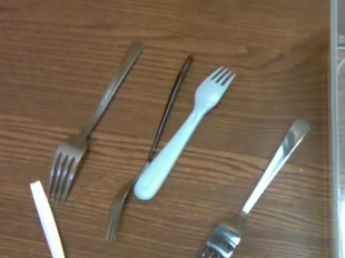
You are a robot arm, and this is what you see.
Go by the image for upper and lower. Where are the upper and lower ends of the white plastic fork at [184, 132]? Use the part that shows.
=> [228, 69] and [138, 198]
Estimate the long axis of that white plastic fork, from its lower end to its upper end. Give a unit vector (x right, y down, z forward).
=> [0.55, -0.82, 0.15]
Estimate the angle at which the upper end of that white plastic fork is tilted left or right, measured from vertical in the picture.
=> right by 35°
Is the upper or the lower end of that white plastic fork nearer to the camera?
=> the lower end
